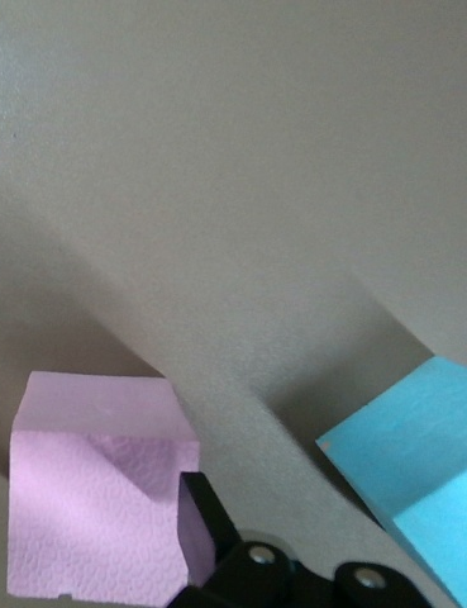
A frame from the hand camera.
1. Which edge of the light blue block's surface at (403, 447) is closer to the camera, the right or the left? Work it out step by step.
Normal (right, down, forward): x=-0.58, y=-0.76, z=-0.29
Result: right
